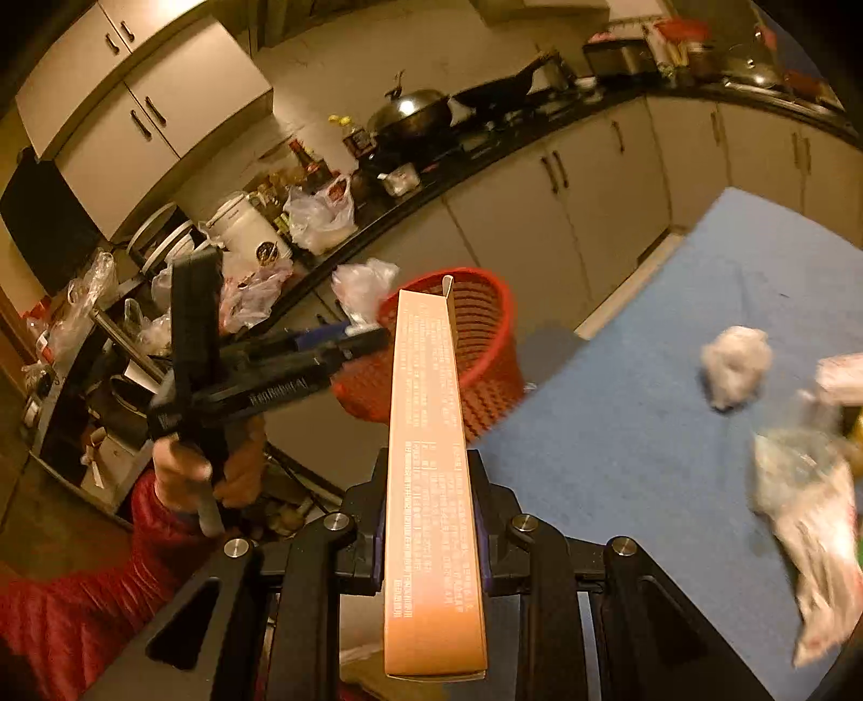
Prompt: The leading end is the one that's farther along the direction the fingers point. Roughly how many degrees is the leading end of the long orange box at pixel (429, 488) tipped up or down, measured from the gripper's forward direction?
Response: 27 deg up.

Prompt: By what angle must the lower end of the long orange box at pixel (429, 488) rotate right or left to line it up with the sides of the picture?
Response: Turn it 1 deg left.

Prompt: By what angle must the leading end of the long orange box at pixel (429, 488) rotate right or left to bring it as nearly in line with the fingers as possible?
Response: Turn it 1 deg right.

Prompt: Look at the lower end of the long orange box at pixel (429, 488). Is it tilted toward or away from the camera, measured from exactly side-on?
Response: Toward.

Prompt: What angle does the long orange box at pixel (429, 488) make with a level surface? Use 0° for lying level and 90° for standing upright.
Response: 4 deg.

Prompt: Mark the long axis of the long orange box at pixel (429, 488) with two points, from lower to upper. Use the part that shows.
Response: (434, 681) and (424, 290)

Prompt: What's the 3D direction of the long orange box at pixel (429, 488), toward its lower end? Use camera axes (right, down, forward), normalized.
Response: (0.03, 0.62, -0.79)

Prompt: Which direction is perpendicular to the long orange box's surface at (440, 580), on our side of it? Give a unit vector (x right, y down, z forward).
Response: (0.05, -0.83, -0.56)

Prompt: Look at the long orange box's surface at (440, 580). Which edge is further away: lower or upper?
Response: Upper.

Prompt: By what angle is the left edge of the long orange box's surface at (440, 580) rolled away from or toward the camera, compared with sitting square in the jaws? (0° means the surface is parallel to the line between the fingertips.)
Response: 2 deg toward.

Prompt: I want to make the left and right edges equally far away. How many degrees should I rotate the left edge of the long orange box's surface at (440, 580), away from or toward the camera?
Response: Turn it 5 deg away from the camera.

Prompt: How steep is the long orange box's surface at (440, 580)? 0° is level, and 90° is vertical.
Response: 31 deg.

